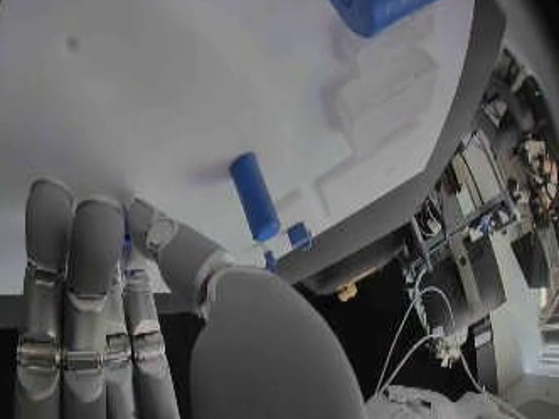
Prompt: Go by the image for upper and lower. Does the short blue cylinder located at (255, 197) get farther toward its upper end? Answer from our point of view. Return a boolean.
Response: true

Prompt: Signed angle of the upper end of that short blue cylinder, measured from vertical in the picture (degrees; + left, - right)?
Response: 20

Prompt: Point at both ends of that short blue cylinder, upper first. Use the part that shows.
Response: (239, 156) and (269, 238)

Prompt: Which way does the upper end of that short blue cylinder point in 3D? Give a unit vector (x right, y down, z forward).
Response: [-0.38, -0.81, 0.45]

